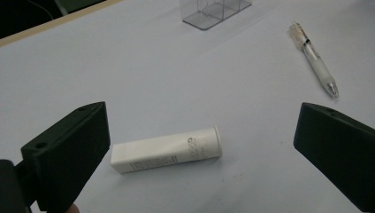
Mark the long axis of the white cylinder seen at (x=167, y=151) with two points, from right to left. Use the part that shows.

(x=219, y=141) and (x=110, y=161)

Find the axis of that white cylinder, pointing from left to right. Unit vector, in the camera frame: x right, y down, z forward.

x=0.98, y=-0.19, z=-0.06

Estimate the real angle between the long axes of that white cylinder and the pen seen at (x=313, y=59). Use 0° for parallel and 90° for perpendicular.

82 degrees.

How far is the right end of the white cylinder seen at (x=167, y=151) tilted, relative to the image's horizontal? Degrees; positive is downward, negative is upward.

-10

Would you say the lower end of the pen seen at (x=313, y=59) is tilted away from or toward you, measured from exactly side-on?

Toward me.

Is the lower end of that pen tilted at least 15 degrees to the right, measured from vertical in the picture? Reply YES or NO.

YES

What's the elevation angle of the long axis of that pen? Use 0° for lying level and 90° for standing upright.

1 degree.

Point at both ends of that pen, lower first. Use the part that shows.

(x=338, y=96) and (x=290, y=24)

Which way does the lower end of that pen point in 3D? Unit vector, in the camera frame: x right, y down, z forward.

x=-0.04, y=0.76, z=-0.65

